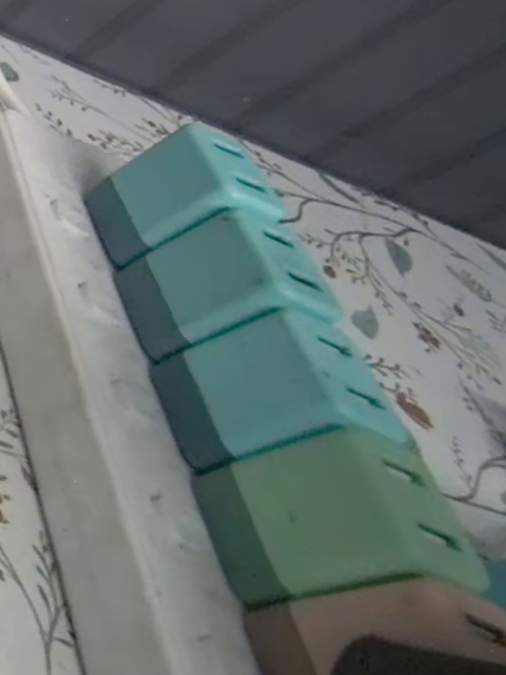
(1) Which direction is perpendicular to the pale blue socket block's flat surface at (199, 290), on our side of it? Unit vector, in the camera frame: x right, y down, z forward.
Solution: [-0.54, -0.18, -0.82]
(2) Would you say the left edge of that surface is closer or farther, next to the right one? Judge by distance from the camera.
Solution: farther
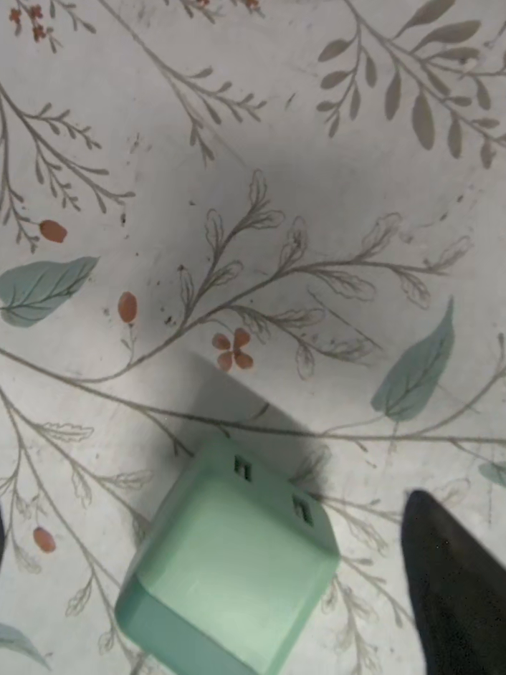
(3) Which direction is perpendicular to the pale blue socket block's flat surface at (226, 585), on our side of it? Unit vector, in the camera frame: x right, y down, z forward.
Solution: [0.04, 0.20, -0.98]
